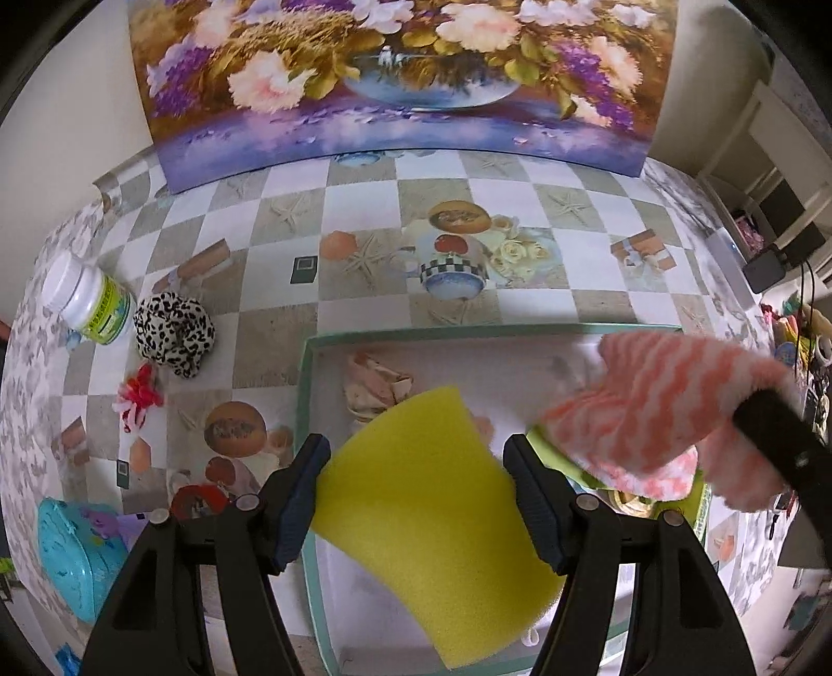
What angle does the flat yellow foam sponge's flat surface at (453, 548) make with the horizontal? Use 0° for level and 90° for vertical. 7°
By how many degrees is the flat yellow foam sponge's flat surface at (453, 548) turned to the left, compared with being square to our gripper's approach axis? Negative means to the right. -4
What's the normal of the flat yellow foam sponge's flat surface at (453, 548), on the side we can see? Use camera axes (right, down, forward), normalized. (0.07, -0.47, -0.88)
